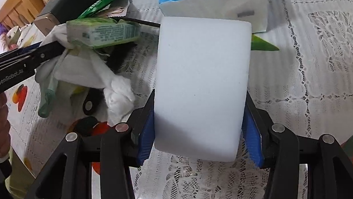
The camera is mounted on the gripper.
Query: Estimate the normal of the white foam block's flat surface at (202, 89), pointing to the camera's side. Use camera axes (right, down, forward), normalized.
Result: (-0.24, 0.19, -0.95)
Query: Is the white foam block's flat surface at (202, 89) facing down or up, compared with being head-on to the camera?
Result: down
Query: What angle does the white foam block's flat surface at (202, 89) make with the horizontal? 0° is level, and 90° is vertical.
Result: 33°
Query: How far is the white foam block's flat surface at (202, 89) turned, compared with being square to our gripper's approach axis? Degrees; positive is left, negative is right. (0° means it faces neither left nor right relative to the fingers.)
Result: 7
